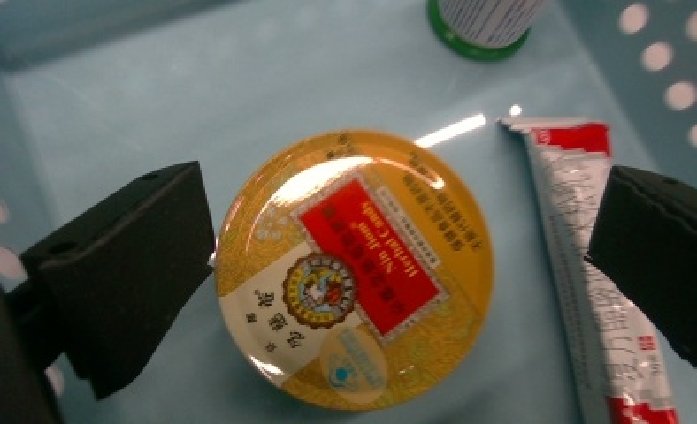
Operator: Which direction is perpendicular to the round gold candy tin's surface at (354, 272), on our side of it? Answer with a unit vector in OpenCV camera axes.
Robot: [0.04, -0.16, -0.99]
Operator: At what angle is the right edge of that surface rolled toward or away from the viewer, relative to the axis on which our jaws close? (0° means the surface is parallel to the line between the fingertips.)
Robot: 6 deg away from the viewer
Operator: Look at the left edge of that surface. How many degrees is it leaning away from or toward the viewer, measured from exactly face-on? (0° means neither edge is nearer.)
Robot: 3 deg toward the viewer
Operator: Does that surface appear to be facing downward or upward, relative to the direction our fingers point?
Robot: upward
